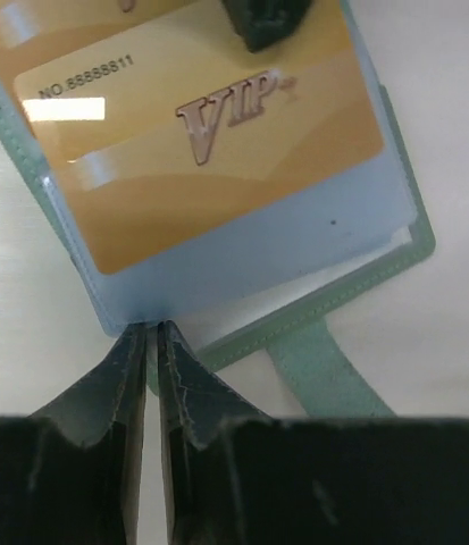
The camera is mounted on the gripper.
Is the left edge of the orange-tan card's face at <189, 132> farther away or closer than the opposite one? closer
